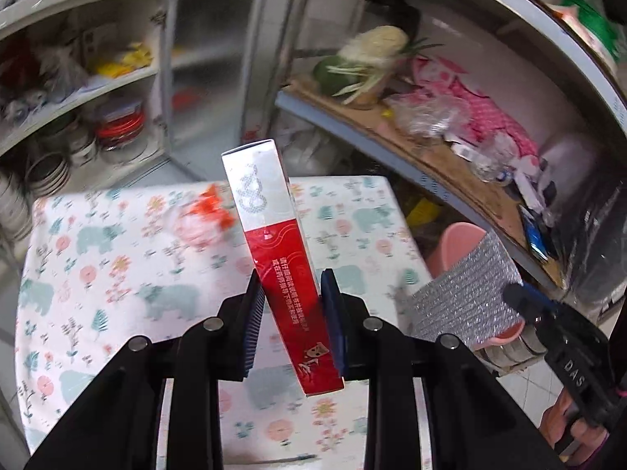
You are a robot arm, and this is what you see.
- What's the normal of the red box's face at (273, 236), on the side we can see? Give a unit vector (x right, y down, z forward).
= (0.02, 0.24, -0.97)
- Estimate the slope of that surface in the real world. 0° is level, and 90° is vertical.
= 51°.
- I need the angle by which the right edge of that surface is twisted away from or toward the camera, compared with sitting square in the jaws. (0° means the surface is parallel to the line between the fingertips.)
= Toward the camera by 4°.
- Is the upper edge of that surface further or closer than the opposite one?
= Closer.
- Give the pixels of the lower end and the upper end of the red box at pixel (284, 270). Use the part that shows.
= (323, 395) and (250, 143)
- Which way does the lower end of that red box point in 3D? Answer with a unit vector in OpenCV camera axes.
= (0.23, 0.94, 0.25)
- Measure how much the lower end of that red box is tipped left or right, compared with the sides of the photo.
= Right by 16°.
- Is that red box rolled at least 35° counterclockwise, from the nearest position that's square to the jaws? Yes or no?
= No.
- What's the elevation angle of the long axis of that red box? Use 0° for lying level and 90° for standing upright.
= 41°.
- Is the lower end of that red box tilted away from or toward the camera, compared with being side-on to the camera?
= Away from the camera.
